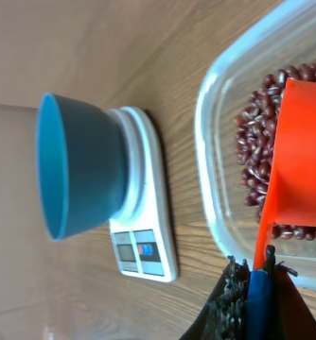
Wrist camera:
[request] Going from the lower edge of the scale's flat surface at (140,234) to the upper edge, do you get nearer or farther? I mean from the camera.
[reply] nearer
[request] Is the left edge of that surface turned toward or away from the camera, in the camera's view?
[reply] away from the camera
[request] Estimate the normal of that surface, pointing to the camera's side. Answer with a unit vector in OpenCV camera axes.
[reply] (-0.88, 0.13, -0.45)
